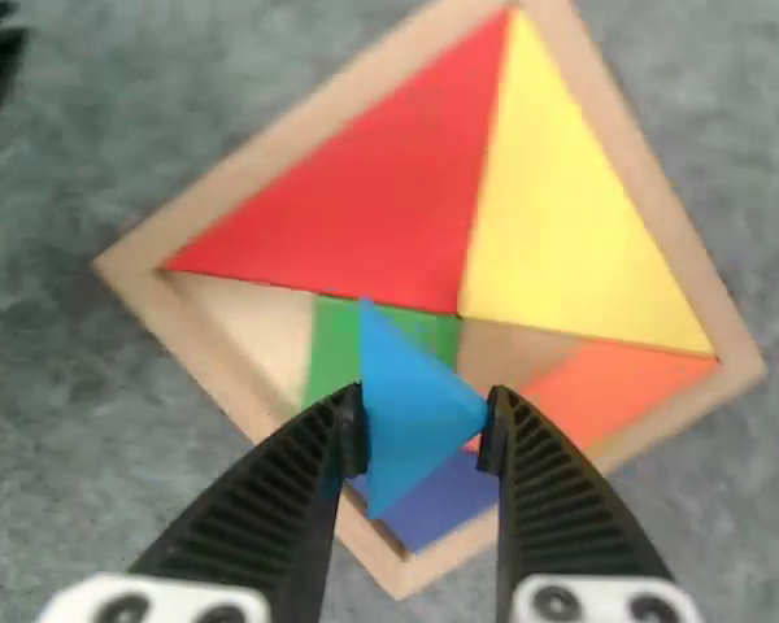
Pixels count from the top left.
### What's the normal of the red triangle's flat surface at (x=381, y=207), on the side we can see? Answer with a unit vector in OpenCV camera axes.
(0.01, 0.27, -0.96)

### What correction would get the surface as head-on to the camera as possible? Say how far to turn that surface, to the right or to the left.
0 degrees.

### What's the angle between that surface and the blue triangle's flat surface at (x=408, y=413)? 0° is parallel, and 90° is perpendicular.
11 degrees.

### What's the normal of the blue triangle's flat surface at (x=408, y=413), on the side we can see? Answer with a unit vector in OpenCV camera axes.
(-0.17, 0.35, -0.92)

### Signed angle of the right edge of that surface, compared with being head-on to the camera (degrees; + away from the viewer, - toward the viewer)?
-9

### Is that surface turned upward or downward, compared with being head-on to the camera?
Downward.

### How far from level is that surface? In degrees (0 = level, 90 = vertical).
12 degrees.

